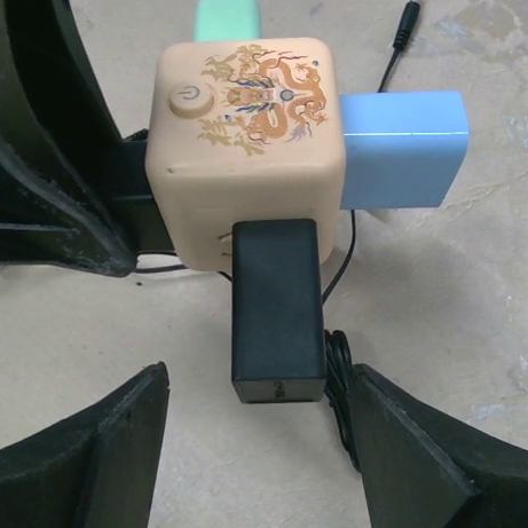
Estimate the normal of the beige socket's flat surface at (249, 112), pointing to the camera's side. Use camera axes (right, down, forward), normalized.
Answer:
[-0.03, -0.46, -0.89]
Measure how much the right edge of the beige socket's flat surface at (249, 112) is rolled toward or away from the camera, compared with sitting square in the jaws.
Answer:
toward by 2°
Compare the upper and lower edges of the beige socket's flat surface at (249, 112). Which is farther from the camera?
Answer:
upper
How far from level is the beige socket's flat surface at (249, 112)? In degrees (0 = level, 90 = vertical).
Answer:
16°
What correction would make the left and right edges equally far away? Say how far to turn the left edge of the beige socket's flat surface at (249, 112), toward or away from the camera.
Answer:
turn it toward the camera by 4°
